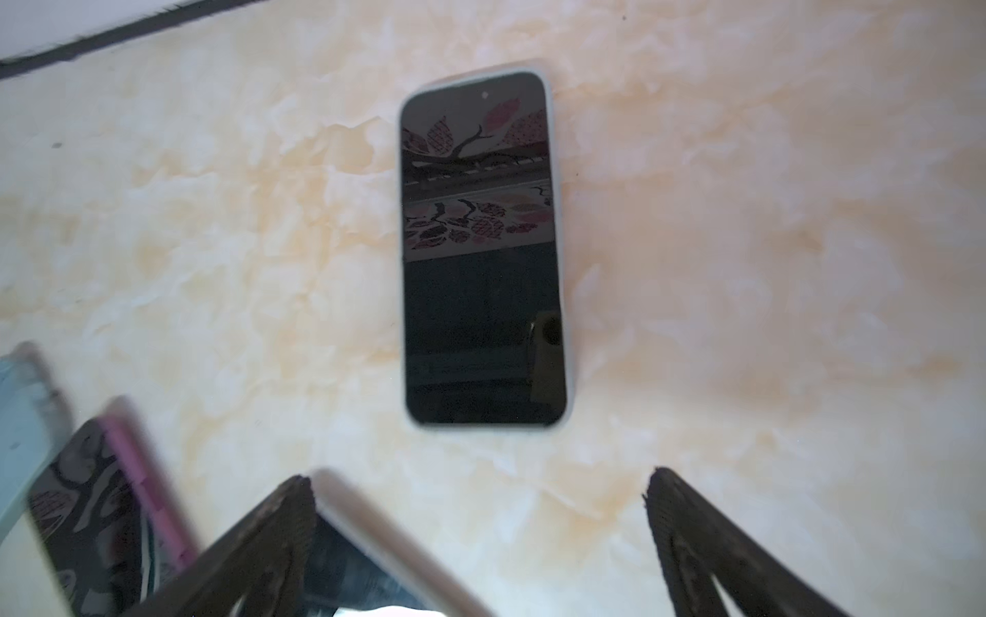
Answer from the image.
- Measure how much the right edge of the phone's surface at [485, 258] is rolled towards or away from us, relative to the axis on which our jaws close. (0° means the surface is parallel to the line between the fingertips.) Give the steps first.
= Normal (right, down, forward): (-0.20, -0.06, -0.98)
Line between the fingertips: (1.00, 0.00, 0.05)
Result: 15° towards us
